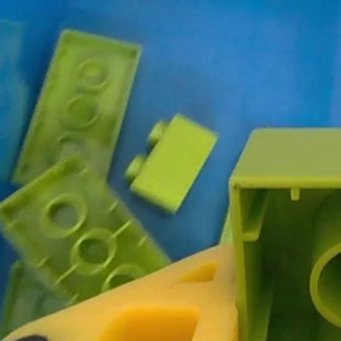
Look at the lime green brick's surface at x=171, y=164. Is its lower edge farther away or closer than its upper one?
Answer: closer
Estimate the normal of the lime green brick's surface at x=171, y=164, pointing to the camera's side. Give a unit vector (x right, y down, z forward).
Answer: x=0.07, y=-0.16, z=-0.98
